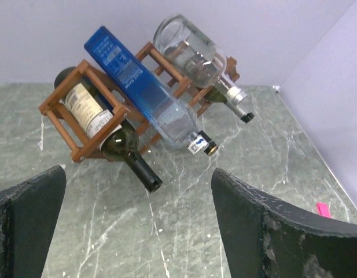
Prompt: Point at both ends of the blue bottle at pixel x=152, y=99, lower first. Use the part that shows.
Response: x=207, y=158 and x=92, y=36

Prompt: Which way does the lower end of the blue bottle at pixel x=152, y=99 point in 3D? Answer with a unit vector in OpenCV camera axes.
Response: x=0.66, y=0.72, z=-0.20

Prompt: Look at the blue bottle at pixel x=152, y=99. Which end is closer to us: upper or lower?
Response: lower

